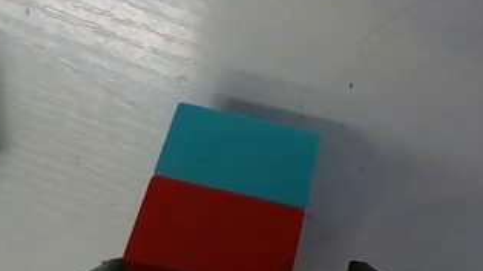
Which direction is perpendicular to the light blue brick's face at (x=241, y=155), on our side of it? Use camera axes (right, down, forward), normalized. x=0.06, y=-0.59, z=-0.80
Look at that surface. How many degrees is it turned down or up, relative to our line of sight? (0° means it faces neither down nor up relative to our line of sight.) Up by 34°
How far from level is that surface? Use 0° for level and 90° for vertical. 60°
